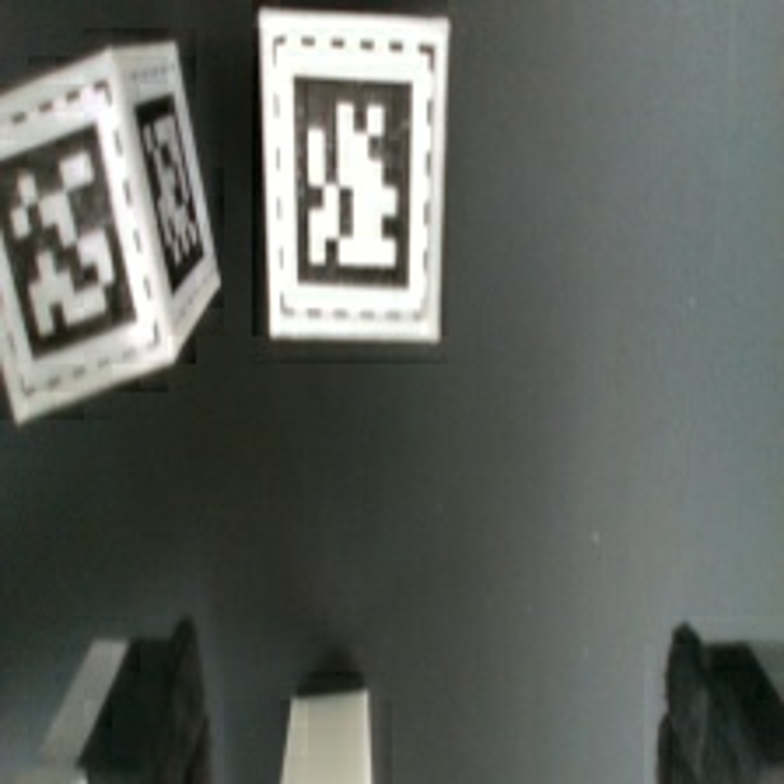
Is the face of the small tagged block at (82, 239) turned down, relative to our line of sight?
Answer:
yes
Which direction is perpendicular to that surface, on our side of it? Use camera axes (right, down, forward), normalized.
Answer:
(0.00, 0.35, -0.94)
